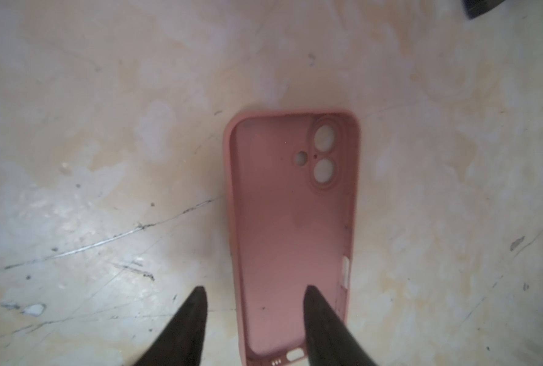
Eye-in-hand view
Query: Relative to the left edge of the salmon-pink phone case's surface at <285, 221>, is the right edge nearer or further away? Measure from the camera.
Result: Further away.
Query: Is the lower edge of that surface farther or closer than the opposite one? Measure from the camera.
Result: Farther.
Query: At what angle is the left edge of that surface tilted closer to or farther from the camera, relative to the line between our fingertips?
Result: Closer to the camera by 16°.
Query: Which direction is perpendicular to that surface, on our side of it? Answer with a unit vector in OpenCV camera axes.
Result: [0.37, 0.22, -0.90]
